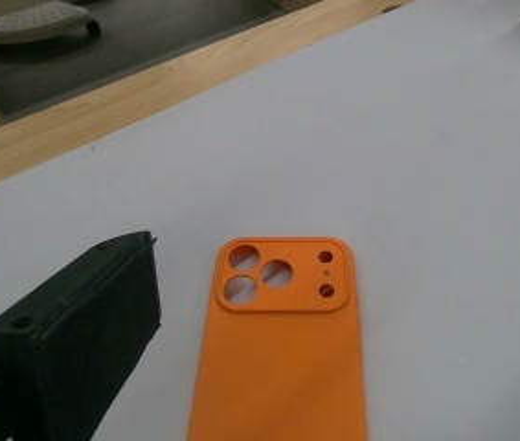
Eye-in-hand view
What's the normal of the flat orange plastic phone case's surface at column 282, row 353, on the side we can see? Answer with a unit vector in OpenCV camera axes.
[-0.11, -0.60, -0.80]
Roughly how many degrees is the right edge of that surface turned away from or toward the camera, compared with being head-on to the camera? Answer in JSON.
{"direction": "toward", "degrees": 4}
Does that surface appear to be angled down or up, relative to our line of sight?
Up
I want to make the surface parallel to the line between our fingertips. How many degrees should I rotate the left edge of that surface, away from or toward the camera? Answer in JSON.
{"turn": "toward", "degrees": 1}
